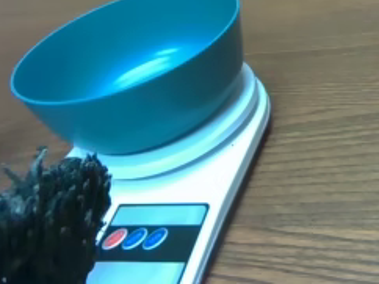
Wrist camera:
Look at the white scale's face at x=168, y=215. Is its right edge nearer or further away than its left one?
Nearer.
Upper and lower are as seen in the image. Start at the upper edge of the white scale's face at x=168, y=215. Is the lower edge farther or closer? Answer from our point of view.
Closer.
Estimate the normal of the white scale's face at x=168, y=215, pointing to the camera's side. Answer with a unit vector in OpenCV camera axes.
[-0.36, -0.68, -0.64]
